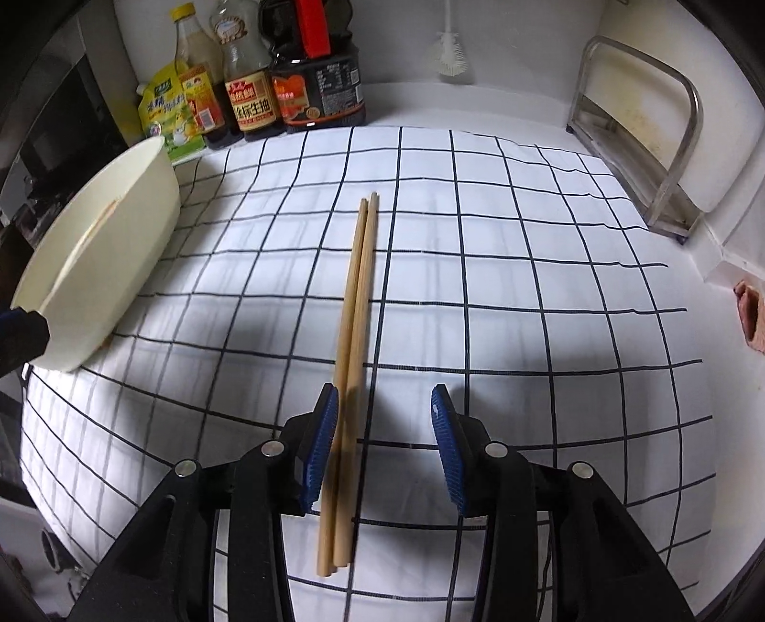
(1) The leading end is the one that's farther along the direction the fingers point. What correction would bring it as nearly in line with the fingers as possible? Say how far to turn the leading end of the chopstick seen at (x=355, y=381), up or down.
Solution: turn it 47° down
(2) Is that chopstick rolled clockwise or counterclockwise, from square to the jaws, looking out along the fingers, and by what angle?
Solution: 4° clockwise
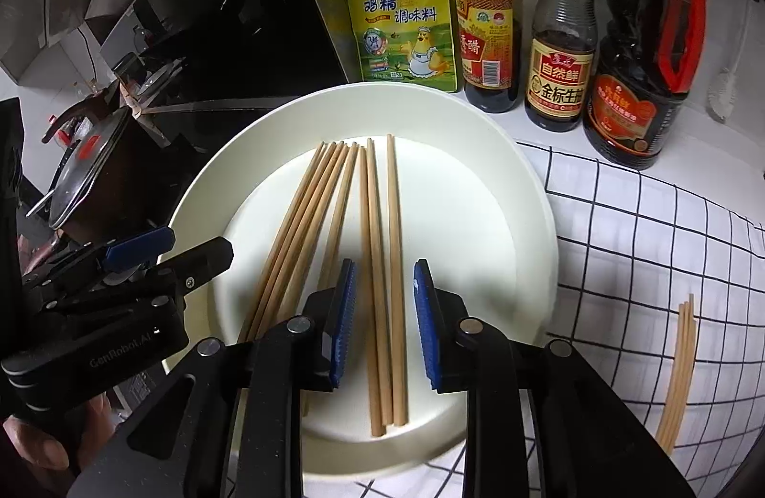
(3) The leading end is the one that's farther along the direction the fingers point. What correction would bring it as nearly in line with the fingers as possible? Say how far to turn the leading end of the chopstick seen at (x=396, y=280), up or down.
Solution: turn it 42° down
